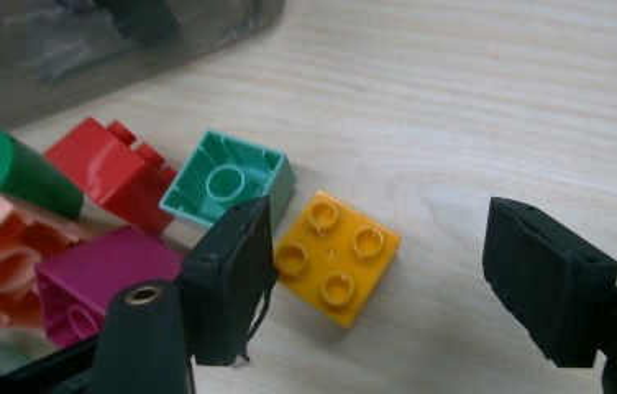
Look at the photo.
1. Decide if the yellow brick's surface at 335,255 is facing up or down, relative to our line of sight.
Up.
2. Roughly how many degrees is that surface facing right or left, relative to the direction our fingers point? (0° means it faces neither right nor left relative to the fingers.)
Left by 6°.
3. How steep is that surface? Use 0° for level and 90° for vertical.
0°.
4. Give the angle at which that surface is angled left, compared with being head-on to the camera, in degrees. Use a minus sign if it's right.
6
